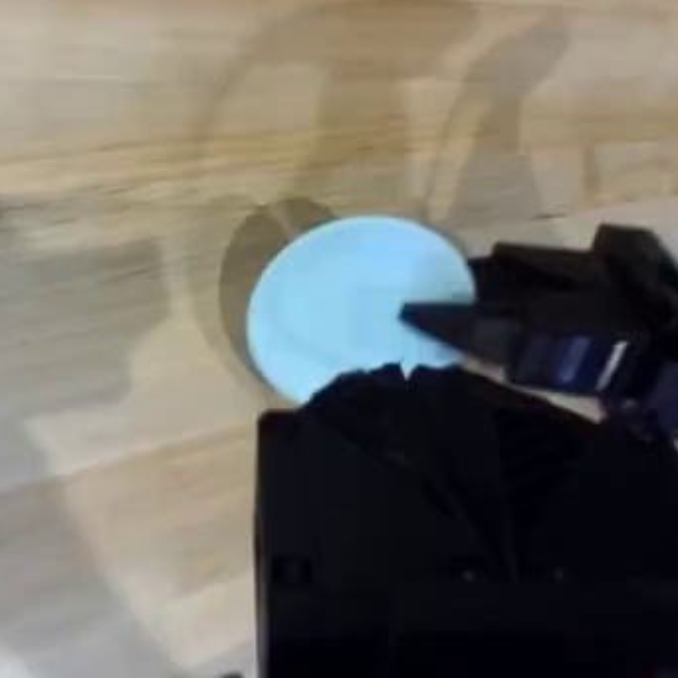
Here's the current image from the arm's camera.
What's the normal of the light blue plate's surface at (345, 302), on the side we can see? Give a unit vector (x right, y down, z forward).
x=0.16, y=0.33, z=-0.93

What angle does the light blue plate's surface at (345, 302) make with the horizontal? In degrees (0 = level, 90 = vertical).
30 degrees

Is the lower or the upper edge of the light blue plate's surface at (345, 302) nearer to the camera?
upper

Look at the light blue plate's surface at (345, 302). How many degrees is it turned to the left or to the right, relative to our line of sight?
right by 10 degrees

